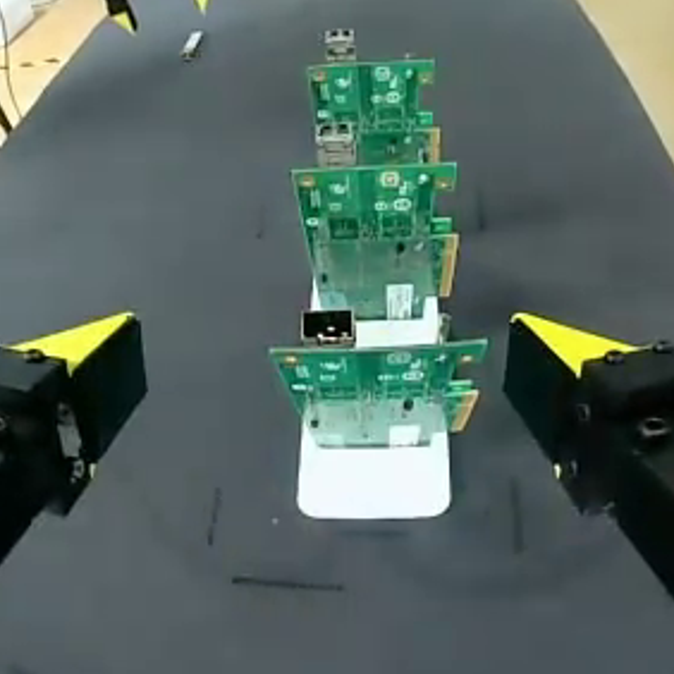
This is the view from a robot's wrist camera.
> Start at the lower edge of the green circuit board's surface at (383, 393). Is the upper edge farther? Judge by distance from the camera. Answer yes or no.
no
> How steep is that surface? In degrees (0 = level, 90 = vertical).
89°
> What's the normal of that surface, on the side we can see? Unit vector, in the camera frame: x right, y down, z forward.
[-0.05, 0.89, -0.45]
